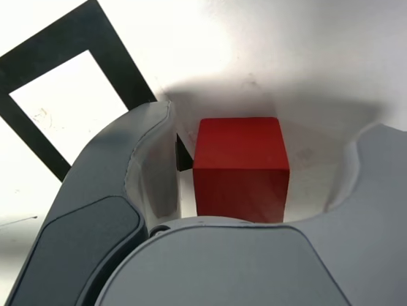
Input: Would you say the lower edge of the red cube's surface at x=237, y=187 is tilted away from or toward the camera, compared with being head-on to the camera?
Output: away from the camera
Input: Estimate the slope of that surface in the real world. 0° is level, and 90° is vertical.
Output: 4°
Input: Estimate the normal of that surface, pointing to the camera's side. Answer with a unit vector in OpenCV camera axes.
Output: (-0.09, 0.57, -0.82)
